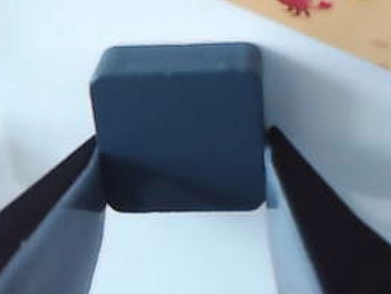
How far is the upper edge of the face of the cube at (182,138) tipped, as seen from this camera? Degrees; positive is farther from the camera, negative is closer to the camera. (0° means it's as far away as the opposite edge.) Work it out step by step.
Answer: Normal (right, down, forward): [-0.08, 0.55, -0.83]
Result: -33
